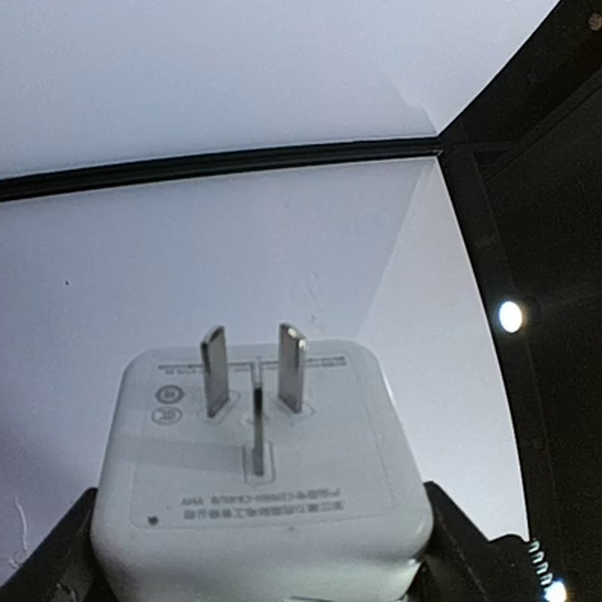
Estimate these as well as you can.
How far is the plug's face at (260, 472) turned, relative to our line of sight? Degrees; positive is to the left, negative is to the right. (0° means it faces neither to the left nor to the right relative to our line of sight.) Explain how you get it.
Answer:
Normal (right, down, forward): x=0.05, y=-0.82, z=-0.57
Result: -1
